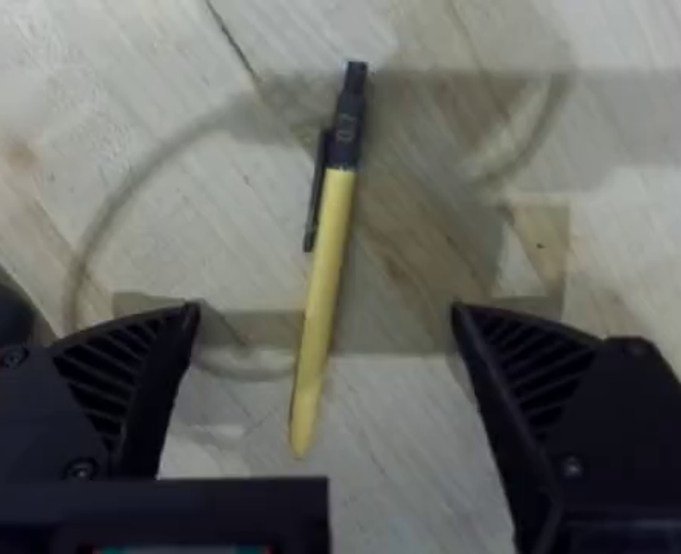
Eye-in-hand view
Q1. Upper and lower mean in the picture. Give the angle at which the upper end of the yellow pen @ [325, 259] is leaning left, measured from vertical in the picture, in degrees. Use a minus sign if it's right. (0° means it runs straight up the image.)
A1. -7

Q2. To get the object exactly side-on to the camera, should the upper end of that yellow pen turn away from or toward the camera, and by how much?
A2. turn it 18 degrees away from the camera

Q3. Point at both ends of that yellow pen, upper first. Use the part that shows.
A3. [351, 60] and [300, 456]

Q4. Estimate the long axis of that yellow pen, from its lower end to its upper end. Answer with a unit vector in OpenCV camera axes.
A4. x=0.13, y=-0.94, z=-0.30

